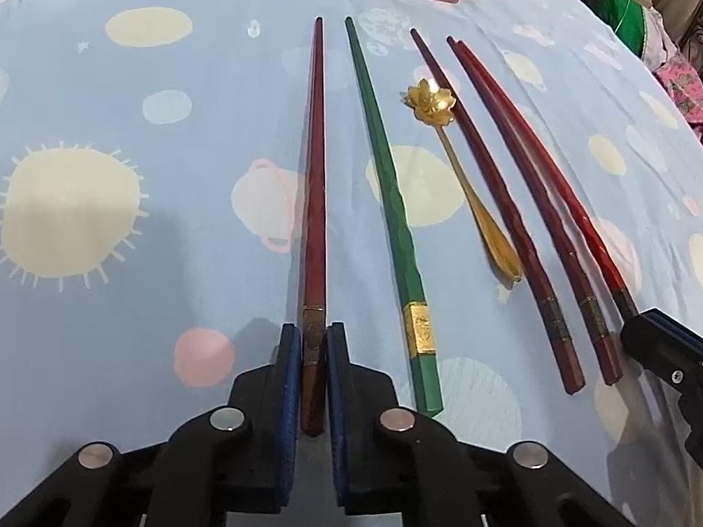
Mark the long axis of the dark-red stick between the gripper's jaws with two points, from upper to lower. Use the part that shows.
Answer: <318, 17> and <311, 434>
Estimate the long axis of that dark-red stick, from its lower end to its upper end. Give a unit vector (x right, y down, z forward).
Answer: (-0.03, -0.85, 0.53)
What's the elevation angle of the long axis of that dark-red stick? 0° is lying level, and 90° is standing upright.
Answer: 2 degrees.
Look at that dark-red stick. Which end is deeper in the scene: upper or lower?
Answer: The upper end.
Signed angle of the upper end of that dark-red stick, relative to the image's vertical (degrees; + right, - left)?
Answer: 1
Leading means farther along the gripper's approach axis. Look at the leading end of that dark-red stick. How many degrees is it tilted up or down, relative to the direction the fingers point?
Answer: Up by 37 degrees.
